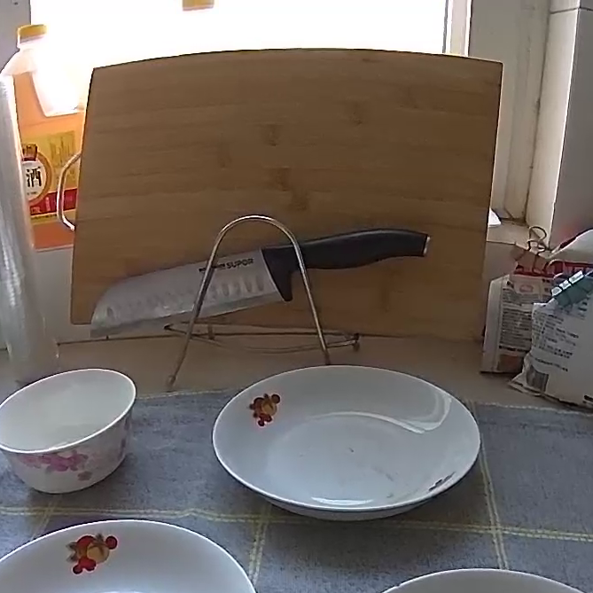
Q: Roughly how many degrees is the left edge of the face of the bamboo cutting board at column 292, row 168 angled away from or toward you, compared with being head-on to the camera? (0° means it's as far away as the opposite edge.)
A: 12° away
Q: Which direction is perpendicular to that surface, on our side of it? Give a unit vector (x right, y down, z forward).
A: (-0.19, -0.02, -0.98)
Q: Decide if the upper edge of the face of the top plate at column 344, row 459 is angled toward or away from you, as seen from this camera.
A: away
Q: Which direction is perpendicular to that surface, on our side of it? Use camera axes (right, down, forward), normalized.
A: (-0.03, -0.92, -0.38)
